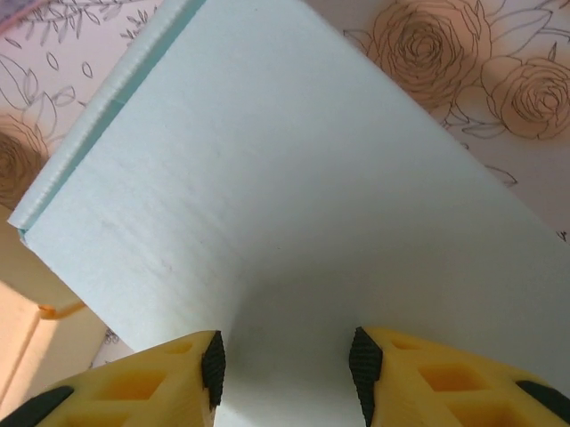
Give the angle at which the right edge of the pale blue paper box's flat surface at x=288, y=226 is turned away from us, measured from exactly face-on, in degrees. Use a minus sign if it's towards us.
-8
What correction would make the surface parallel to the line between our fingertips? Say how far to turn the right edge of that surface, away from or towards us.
Turn it 8 deg away from us
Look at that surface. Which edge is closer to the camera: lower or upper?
The upper edge
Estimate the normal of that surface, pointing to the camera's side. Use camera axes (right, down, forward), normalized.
[-0.14, 0.10, -0.98]
